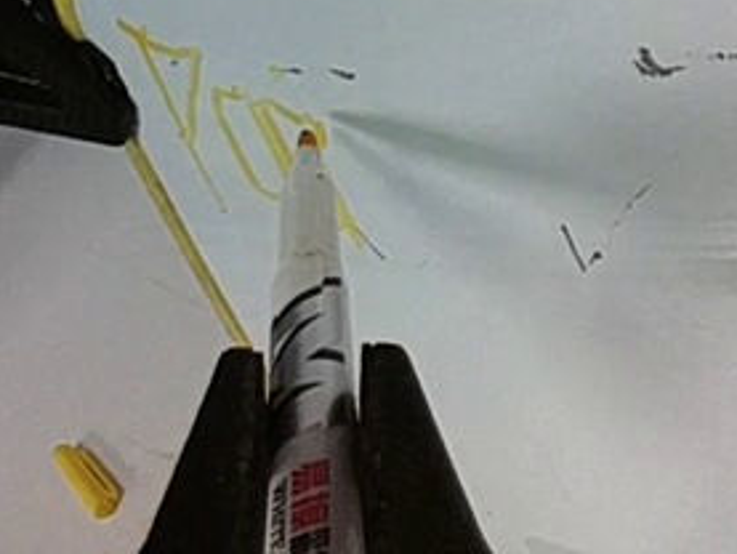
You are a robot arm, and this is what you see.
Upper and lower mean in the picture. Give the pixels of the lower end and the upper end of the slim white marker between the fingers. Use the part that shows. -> x=313, y=553 and x=311, y=129
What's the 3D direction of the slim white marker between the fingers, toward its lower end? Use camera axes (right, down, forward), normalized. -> [0.06, 0.57, -0.82]
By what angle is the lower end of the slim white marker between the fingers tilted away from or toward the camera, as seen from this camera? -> Toward by 55°.
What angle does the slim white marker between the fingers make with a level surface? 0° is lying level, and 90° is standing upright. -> 24°.
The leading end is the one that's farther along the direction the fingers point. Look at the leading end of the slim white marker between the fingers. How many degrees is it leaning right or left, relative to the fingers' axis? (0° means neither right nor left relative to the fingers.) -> 0°.
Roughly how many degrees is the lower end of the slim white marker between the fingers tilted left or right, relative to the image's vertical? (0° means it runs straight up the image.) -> 0°.
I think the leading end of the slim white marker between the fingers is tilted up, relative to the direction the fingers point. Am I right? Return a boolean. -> False
